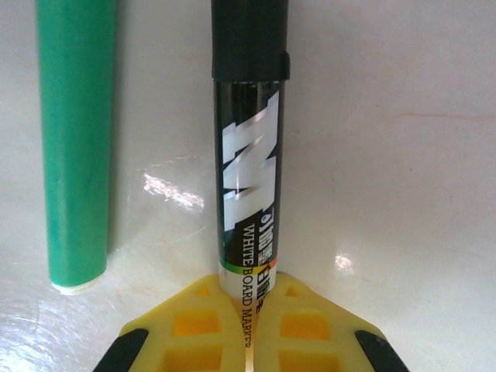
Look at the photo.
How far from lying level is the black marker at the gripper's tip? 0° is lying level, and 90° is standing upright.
2°.

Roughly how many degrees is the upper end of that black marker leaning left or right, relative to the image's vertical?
0°.

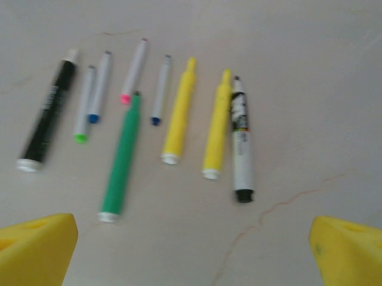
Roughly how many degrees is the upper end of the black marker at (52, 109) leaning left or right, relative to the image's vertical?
Right by 21°.

